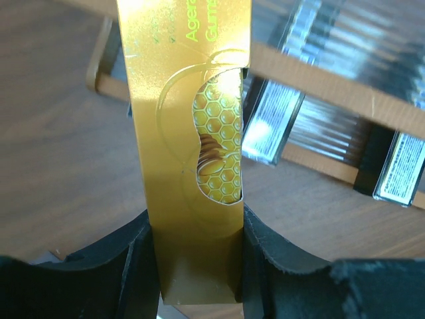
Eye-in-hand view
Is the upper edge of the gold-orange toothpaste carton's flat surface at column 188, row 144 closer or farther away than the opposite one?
closer

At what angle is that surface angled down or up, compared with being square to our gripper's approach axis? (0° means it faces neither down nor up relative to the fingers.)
up by 31 deg

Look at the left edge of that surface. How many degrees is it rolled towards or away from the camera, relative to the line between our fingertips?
towards the camera by 1 deg

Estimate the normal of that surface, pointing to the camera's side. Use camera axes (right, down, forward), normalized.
(0.02, 0.29, -0.96)

